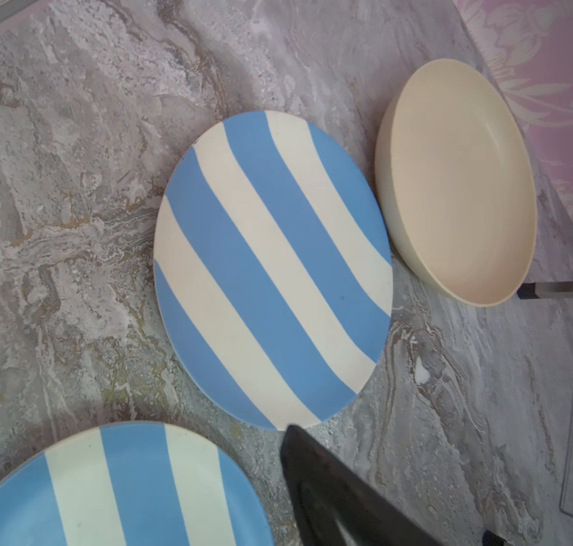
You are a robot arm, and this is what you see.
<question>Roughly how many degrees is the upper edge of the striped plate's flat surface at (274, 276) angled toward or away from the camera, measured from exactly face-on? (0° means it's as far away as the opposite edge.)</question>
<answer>Away from the camera by 5 degrees.</answer>
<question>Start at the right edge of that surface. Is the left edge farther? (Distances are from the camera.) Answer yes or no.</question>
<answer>No.</answer>
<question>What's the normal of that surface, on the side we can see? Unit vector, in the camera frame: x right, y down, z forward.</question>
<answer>x=0.70, y=-0.07, z=-0.71</answer>
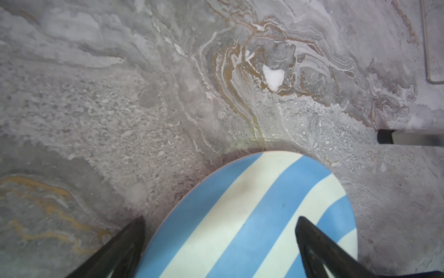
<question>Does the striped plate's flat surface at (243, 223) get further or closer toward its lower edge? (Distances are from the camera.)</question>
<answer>Further.</answer>
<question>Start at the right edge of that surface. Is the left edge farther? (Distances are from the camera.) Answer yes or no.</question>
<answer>No.</answer>
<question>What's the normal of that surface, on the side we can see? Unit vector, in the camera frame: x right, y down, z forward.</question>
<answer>x=0.36, y=0.09, z=-0.93</answer>
